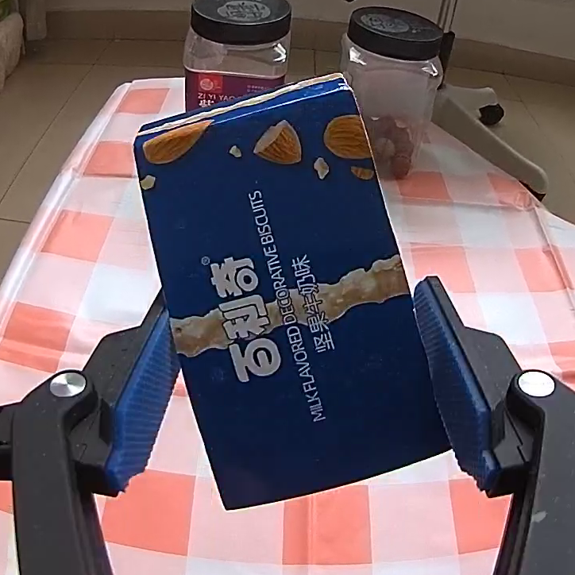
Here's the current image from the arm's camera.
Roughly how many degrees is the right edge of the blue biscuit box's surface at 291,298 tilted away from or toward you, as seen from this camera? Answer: toward by 1 degree
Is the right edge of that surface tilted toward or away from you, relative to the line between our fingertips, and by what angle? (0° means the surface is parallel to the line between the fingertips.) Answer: 0 degrees
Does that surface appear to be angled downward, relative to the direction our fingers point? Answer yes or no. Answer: no
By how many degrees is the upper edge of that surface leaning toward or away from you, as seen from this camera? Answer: toward by 6 degrees
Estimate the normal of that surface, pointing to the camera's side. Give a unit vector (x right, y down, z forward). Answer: (-0.02, 0.08, -1.00)
